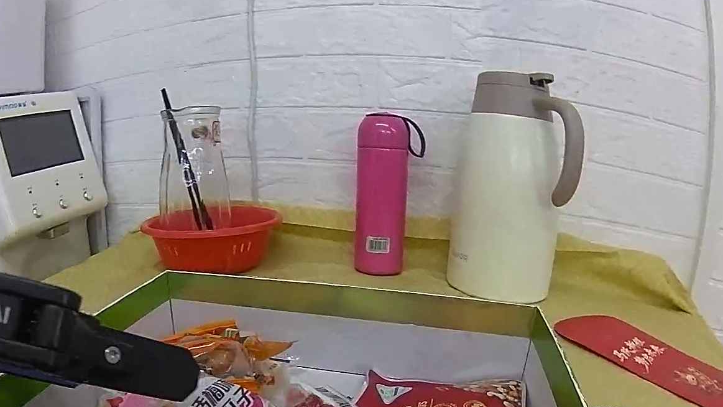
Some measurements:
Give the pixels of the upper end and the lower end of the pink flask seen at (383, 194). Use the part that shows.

(390, 112) and (374, 275)

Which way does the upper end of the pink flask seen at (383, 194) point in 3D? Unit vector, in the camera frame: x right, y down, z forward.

[0.10, -0.99, -0.05]

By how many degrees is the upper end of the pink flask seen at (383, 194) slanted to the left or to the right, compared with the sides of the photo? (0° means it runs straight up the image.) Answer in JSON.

{"direction": "right", "degrees": 6}

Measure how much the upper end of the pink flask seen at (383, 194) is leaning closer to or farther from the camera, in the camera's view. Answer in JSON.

{"direction": "closer", "degrees": 1}

